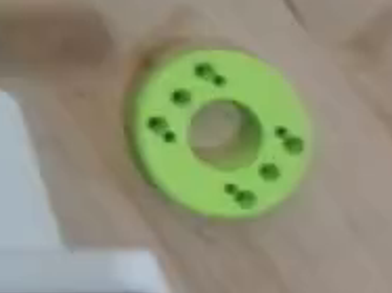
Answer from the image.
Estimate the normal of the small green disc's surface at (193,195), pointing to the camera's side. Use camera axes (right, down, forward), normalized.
(0.35, 0.21, -0.91)
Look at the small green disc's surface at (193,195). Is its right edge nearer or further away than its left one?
further away
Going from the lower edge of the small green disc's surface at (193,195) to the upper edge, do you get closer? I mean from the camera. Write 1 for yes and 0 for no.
1
